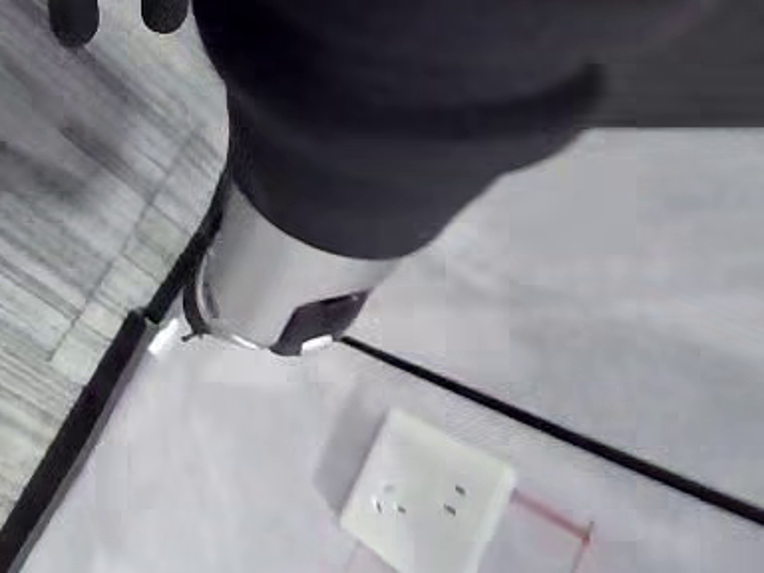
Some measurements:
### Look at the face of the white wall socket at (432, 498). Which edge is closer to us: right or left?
Right.

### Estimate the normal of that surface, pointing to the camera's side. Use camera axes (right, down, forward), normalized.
[-0.51, -0.45, -0.73]

